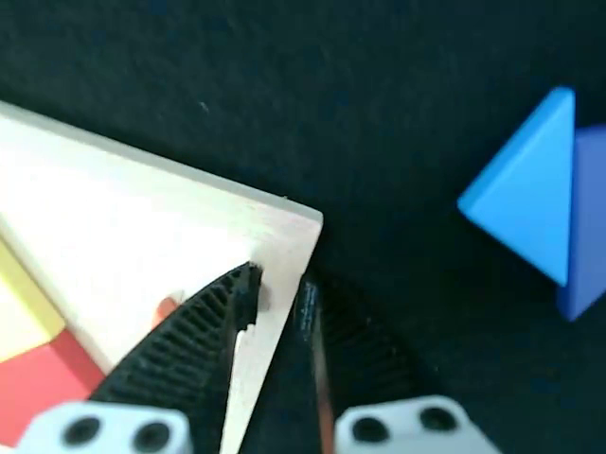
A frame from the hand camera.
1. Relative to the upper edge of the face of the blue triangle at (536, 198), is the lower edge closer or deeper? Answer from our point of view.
deeper
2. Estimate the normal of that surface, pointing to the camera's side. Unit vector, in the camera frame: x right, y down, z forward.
x=-0.05, y=0.38, z=-0.93
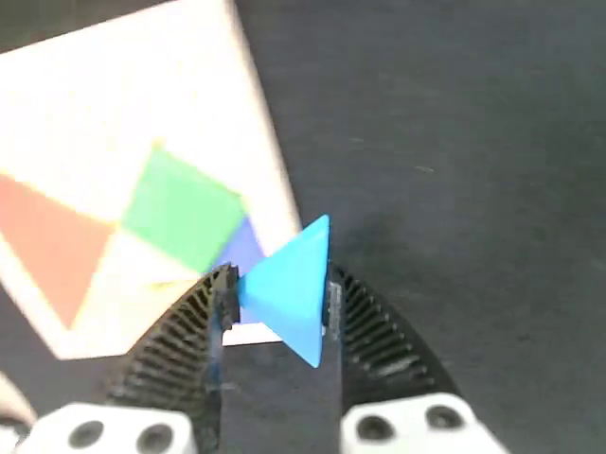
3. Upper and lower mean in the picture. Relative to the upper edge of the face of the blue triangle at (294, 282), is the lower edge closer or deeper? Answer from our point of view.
deeper
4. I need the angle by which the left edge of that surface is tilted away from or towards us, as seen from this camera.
away by 21 deg
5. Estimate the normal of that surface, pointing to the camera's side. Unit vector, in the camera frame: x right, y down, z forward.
x=-0.33, y=0.09, z=-0.94
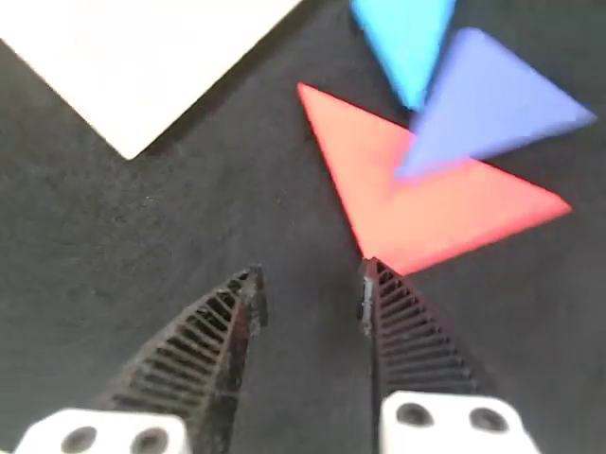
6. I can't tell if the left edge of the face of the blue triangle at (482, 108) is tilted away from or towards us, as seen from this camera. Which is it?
towards
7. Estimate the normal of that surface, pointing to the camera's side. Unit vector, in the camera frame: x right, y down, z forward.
x=0.08, y=0.32, z=-0.95
